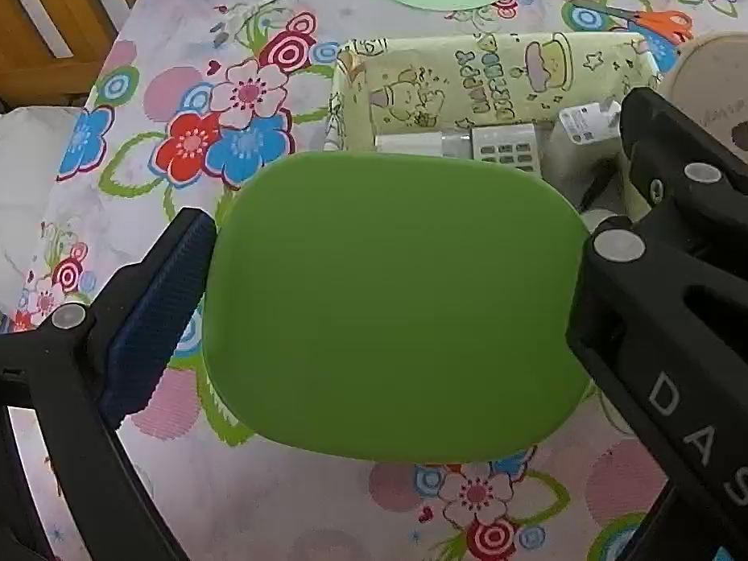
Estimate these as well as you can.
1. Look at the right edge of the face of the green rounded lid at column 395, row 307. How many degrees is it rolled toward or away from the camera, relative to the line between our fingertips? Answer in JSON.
{"direction": "none", "degrees": 0}
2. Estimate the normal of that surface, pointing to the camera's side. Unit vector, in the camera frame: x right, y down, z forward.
x=-0.03, y=-0.05, z=-1.00
